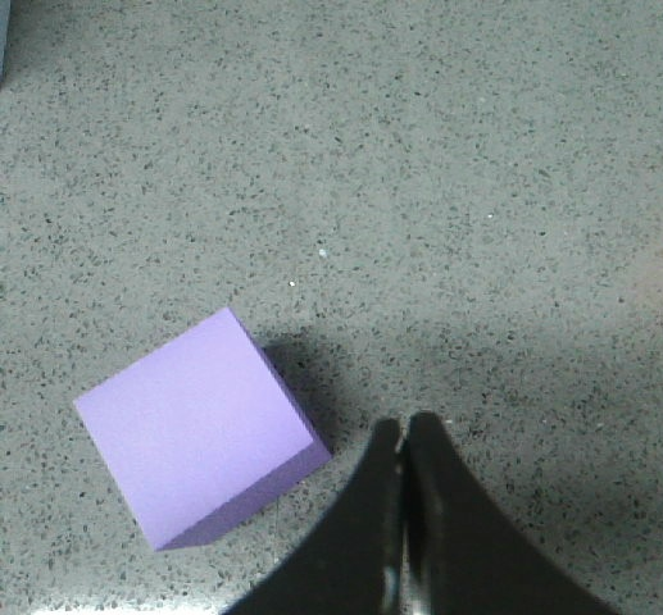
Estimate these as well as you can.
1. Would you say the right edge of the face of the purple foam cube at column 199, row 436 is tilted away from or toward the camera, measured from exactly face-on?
toward
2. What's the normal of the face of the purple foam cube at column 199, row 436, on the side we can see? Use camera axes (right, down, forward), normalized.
(-0.09, -0.30, -0.95)
